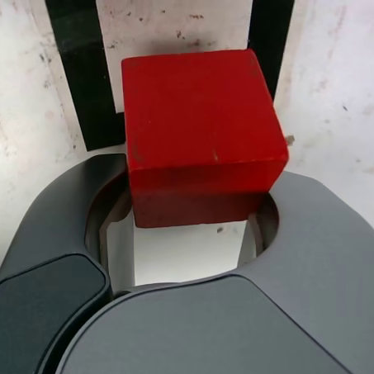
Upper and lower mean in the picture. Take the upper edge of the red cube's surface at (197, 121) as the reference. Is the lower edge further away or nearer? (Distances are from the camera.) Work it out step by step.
Normal (right, down, forward): [0.09, -0.52, -0.85]
Result: Nearer.
